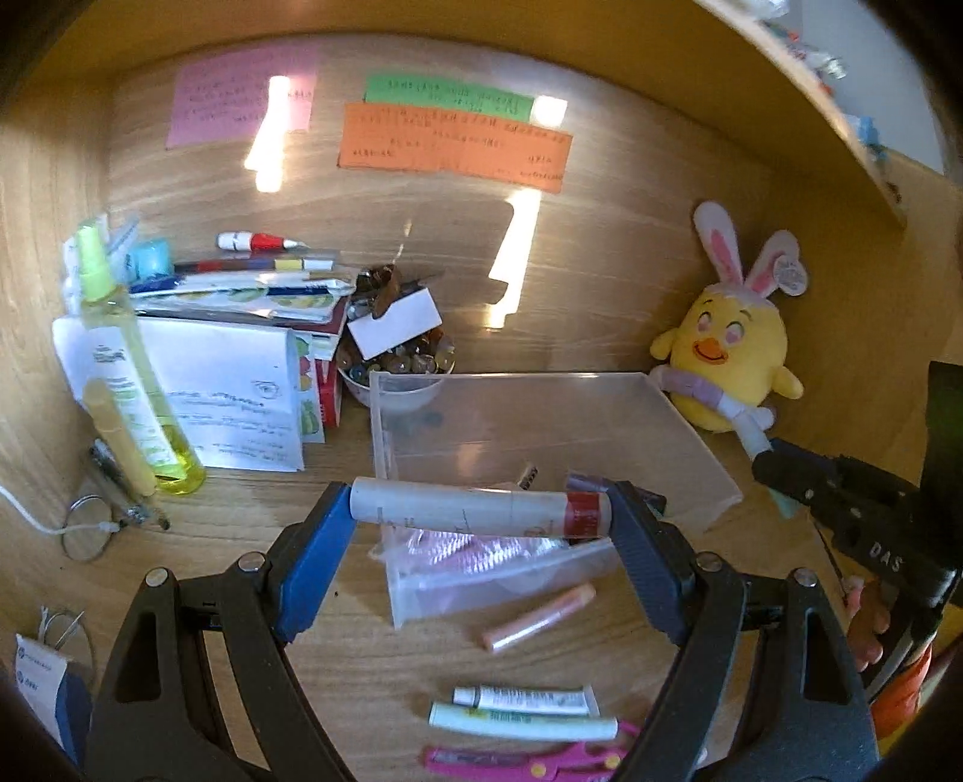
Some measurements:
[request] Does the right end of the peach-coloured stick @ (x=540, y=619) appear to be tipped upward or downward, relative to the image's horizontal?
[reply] upward
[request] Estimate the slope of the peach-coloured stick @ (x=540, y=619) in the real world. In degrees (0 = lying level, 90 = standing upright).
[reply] 0°
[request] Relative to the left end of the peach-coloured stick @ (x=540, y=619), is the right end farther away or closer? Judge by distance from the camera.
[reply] farther away
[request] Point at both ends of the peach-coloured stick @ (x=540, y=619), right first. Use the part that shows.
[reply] (x=594, y=587) and (x=483, y=647)
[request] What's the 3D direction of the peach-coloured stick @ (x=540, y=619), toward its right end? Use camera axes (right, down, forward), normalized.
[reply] [0.87, -0.17, 0.47]
